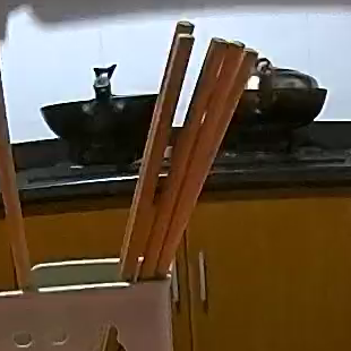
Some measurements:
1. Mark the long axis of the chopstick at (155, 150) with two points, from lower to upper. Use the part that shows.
(123, 280) and (189, 21)
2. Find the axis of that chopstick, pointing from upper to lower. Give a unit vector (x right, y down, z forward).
x=-0.24, y=0.90, z=0.36
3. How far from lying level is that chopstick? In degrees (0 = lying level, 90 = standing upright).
65°
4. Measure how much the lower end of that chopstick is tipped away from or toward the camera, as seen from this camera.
away from the camera by 20°
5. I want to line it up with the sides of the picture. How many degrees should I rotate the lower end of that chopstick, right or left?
turn it right by 14°
